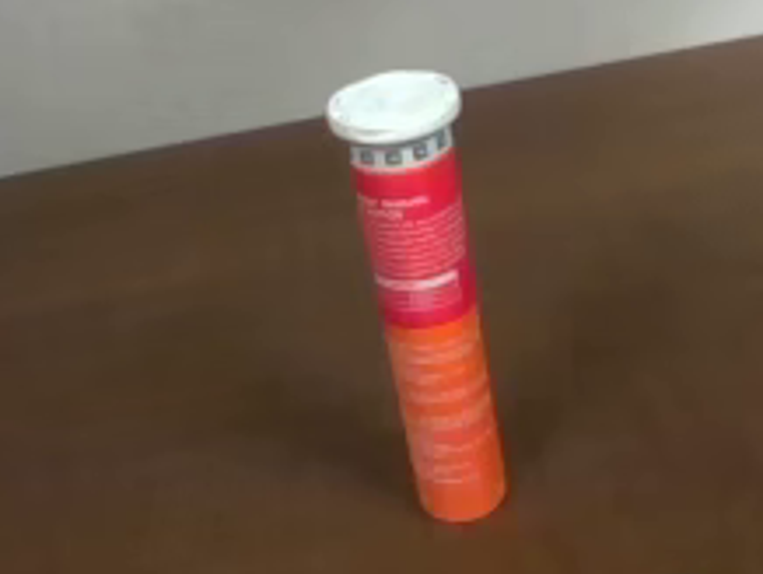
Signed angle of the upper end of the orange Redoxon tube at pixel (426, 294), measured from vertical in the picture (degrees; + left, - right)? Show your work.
Ends: upper (388, 73); lower (465, 521)
Result: 10
